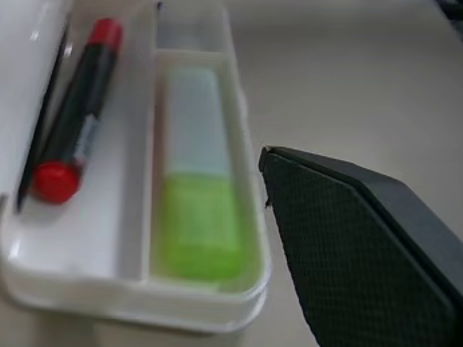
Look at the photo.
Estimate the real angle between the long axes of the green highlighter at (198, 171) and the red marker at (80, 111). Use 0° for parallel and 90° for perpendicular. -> 5 deg
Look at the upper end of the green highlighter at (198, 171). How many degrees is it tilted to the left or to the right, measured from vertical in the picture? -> 3 deg left
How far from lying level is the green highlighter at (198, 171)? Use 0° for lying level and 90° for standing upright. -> 4 deg
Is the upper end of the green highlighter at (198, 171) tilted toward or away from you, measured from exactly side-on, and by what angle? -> 50 deg away
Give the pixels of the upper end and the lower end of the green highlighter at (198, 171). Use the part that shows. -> (192, 65) and (205, 280)
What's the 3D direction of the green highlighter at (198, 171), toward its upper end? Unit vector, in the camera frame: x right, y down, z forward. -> [-0.08, -0.68, 0.73]
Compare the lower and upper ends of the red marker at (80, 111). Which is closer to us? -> Lower
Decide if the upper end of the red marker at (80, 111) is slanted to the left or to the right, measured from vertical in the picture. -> Right
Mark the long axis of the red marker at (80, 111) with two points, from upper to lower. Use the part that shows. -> (109, 18) and (51, 202)
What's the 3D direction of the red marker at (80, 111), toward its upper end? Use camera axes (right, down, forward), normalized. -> [0.00, -0.70, 0.71]
